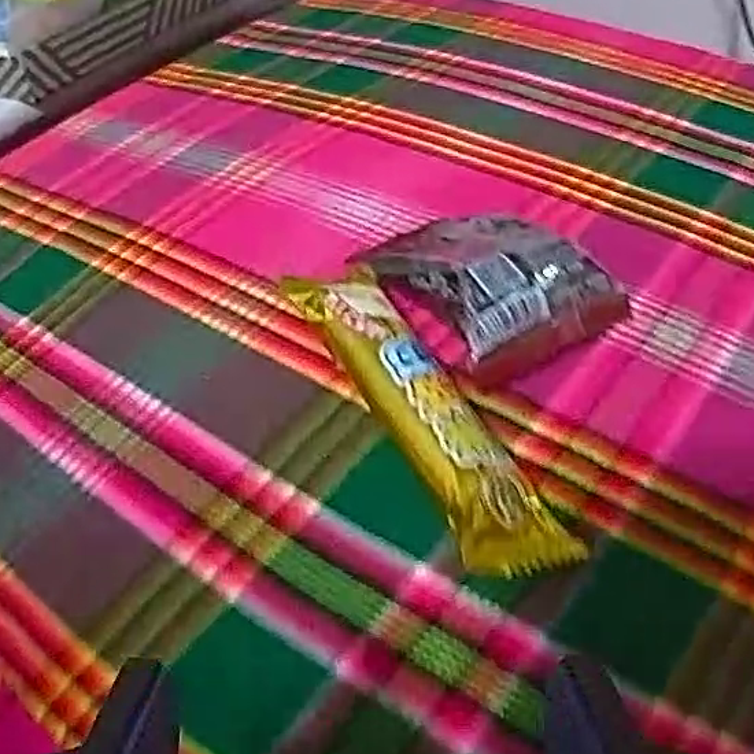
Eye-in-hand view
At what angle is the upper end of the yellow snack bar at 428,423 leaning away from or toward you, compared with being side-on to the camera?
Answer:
37° away from me
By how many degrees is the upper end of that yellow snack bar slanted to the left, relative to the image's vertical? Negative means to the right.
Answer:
35
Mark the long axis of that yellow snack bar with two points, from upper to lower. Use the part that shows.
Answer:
312,258 and 542,589
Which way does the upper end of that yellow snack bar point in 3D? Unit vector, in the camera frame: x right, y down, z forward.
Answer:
[-0.44, -0.64, 0.63]
